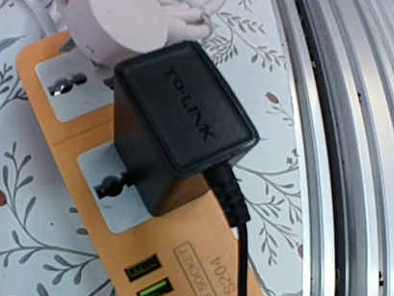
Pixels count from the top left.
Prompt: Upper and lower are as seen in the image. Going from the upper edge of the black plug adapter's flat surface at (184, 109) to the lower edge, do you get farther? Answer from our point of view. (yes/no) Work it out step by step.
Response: Normal (right, down, forward): (0.21, -0.37, -0.90)
Result: no

